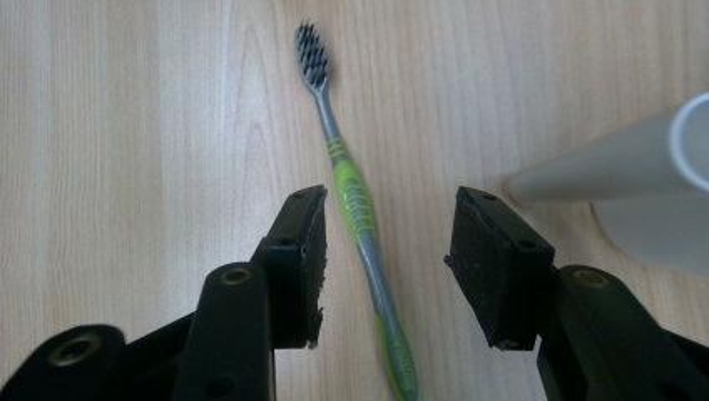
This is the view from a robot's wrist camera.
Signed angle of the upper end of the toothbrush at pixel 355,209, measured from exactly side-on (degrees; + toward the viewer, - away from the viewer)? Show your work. Ends: upper 300,24; lower 411,400
Axis, lower to upper (right, down, forward): [-0.28, -0.95, 0.11]
Result: -6
